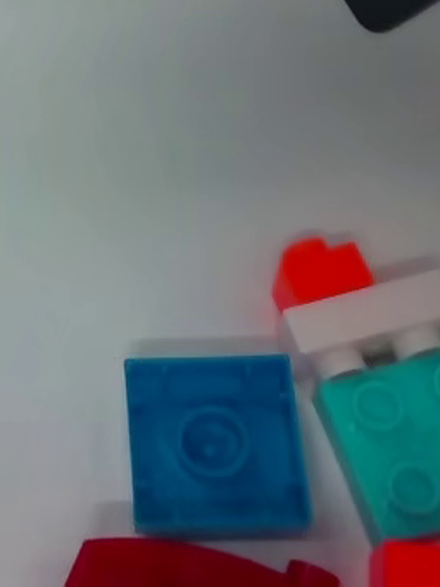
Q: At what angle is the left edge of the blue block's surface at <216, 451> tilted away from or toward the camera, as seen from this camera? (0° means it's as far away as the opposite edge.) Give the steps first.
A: Normal (right, down, forward): (0.07, -0.39, -0.92)
Result: 4° toward the camera
